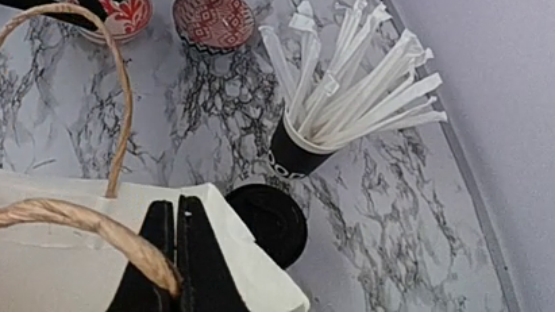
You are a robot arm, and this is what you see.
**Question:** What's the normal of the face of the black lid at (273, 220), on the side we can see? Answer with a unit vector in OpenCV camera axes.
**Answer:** [0.31, -0.47, -0.83]

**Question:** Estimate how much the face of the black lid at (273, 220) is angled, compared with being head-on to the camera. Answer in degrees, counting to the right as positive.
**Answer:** 19

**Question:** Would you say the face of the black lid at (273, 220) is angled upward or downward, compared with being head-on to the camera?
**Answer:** Upward.

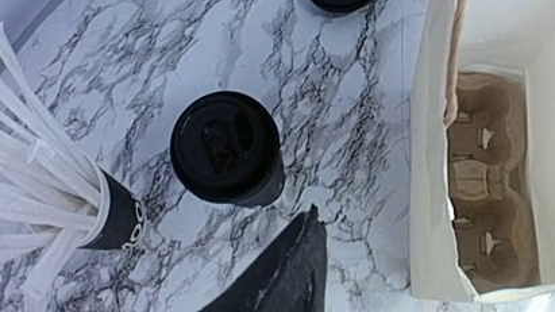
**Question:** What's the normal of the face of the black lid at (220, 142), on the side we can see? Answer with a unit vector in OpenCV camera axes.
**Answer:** [-0.17, -0.31, -0.94]

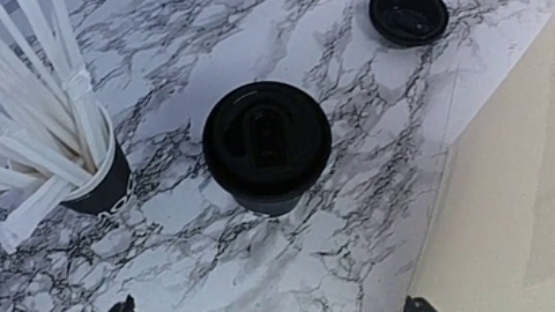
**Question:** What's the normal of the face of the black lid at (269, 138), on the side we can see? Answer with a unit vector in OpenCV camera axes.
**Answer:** [0.03, -0.40, -0.92]

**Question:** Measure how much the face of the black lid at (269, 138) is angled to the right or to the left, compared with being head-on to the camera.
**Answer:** 1 degree to the right.

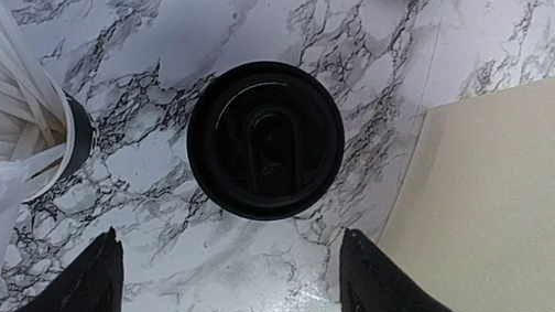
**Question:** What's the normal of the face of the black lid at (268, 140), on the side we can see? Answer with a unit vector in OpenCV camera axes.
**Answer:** [0.20, -0.01, -0.98]

